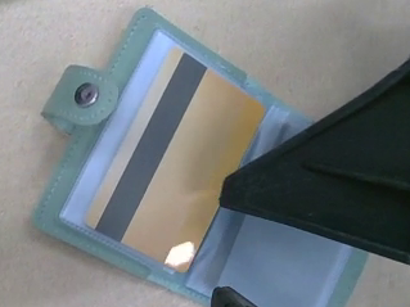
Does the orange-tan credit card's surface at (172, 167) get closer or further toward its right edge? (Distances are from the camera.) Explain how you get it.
Normal (right, down, forward): x=0.37, y=-0.07, z=-0.92
Result: further
